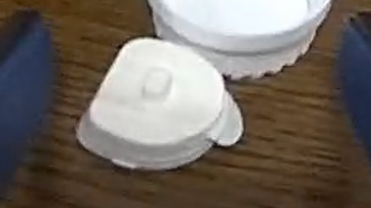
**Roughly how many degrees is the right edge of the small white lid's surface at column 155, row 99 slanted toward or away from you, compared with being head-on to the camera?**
1° toward me

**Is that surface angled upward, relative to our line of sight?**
yes

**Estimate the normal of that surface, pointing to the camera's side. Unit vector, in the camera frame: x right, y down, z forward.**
x=0.00, y=-0.57, z=-0.82

